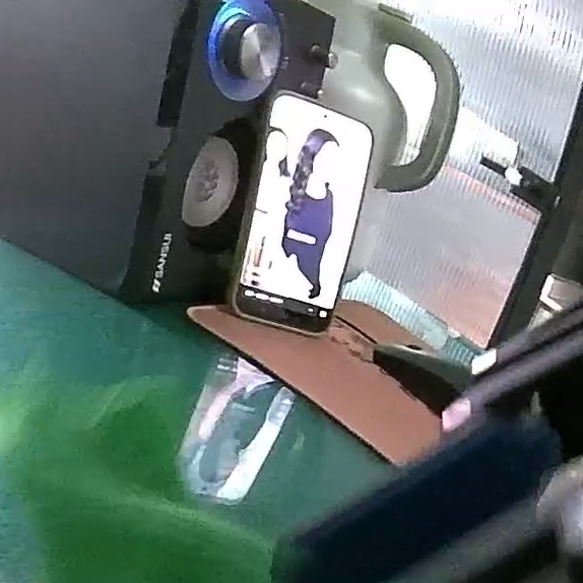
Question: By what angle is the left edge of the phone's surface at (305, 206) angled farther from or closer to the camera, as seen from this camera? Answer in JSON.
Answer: {"direction": "closer", "degrees": 25}

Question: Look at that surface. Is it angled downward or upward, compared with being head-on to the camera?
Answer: down

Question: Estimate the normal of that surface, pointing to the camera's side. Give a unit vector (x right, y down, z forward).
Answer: (0.40, 0.26, -0.88)

